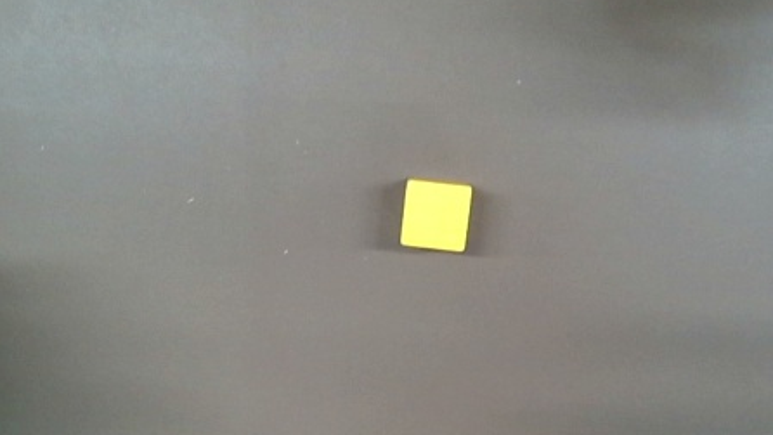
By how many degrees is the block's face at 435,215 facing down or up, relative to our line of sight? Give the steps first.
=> Normal (right, down, forward): (0.00, 0.09, -1.00)
Result: 5° down
